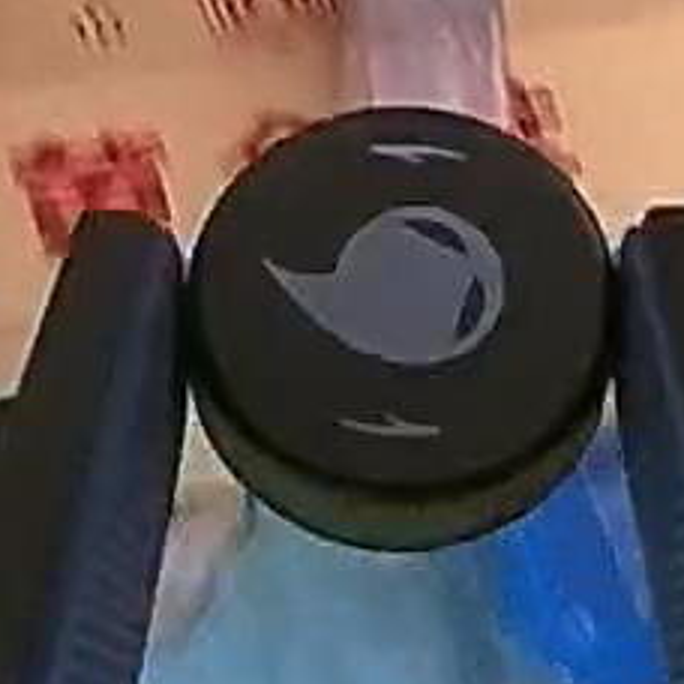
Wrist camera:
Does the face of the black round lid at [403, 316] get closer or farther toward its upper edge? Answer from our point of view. farther
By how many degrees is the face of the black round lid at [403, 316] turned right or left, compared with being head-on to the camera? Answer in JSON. {"direction": "left", "degrees": 1}
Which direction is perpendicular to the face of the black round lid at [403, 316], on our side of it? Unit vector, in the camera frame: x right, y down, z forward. x=-0.04, y=-0.39, z=-0.92
